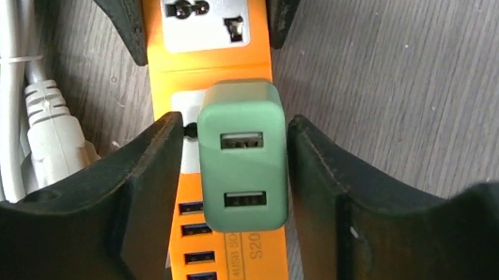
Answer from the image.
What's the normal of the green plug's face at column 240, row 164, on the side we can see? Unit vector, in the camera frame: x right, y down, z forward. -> [0.05, 0.22, -0.97]
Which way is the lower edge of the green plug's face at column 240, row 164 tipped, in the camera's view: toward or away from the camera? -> Away from the camera
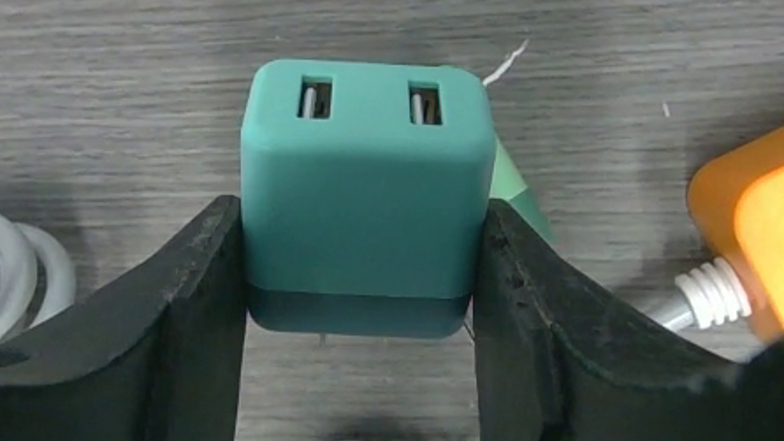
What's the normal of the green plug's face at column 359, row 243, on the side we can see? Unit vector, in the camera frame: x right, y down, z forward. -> [0.02, 0.63, -0.78]
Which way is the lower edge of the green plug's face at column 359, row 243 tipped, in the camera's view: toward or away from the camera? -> Away from the camera
